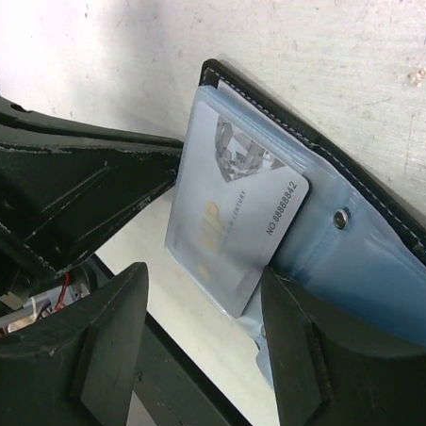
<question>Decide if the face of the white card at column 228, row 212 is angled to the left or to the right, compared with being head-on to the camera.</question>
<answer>to the left</answer>
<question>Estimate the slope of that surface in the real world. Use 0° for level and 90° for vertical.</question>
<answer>6 deg</answer>
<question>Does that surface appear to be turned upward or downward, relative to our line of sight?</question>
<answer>downward</answer>
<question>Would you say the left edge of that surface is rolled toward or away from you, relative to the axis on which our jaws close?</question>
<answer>away from me</answer>
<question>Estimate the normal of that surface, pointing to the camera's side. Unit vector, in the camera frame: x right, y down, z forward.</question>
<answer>[-0.73, 0.30, -0.61]</answer>
